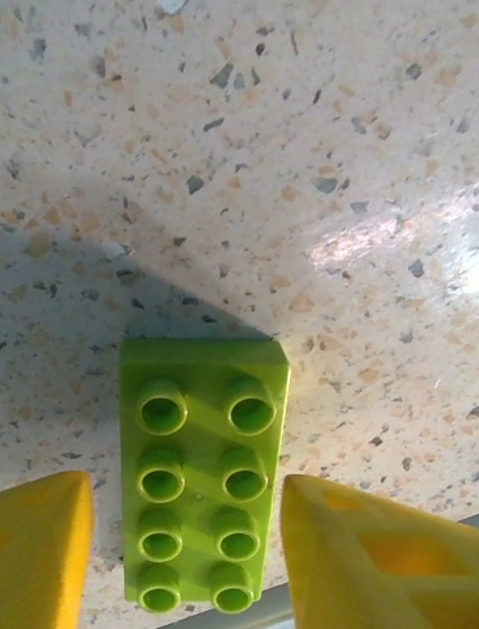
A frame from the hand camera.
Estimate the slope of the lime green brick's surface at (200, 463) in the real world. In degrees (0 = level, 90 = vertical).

1 degree

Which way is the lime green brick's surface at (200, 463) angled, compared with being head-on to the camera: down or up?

down

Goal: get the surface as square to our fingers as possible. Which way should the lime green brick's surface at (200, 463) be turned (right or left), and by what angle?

turn it 4 degrees left

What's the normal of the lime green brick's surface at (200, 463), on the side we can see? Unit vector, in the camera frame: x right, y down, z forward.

(0.15, 0.39, -0.91)

